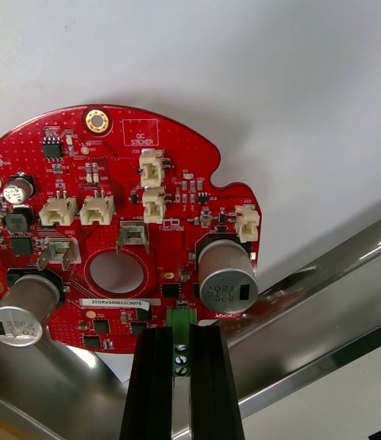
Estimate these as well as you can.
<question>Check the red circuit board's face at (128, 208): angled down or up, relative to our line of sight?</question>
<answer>Down</answer>
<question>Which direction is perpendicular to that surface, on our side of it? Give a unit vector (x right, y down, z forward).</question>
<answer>(0.09, 0.49, -0.87)</answer>
